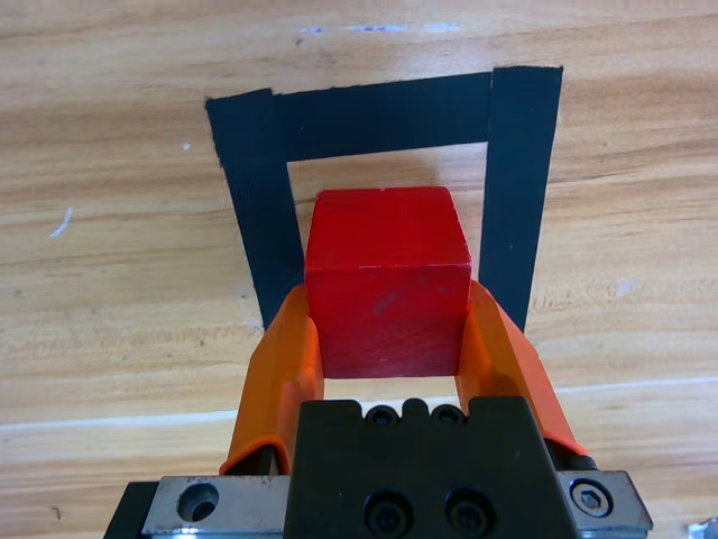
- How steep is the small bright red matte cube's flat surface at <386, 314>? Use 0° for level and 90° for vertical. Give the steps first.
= Normal (right, down, forward): [-0.02, 0.55, -0.83]
Up: [0.01, 0.52, -0.85]
Result: 3°
